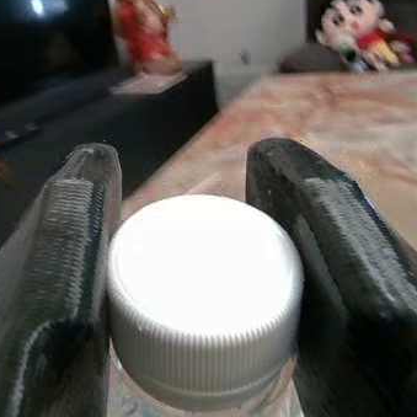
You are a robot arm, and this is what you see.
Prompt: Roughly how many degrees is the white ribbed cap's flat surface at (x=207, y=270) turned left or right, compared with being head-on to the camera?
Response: Right by 1 degree.

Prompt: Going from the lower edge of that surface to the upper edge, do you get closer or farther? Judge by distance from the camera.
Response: Farther.

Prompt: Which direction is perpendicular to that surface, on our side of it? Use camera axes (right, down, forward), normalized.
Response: [0.01, -0.75, -0.66]

